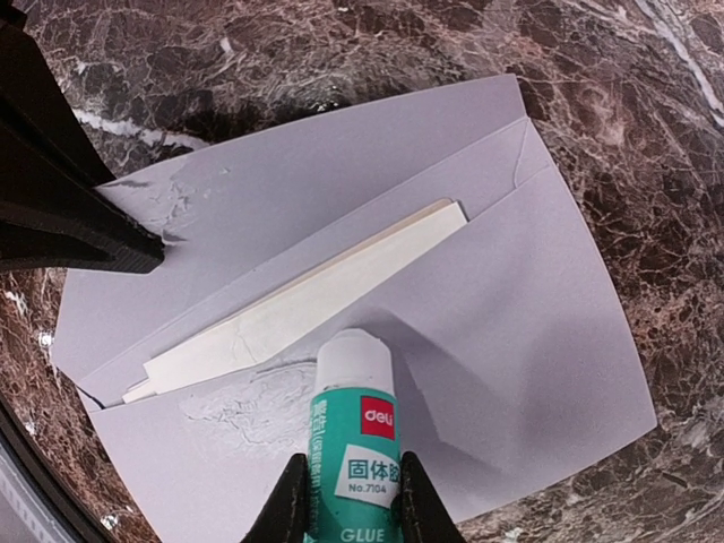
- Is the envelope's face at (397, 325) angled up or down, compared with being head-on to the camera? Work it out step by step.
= Normal (right, down, forward): x=-0.19, y=0.08, z=-0.98
Result: down
